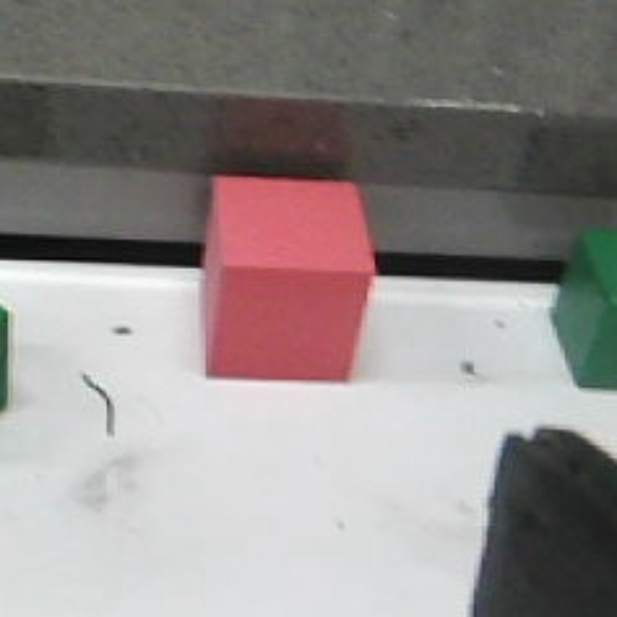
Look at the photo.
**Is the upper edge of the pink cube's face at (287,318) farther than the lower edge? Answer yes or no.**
no

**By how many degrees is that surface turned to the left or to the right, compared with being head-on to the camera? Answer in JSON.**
{"direction": "right", "degrees": 6}

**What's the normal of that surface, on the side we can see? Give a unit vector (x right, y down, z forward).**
(0.09, 0.66, -0.74)

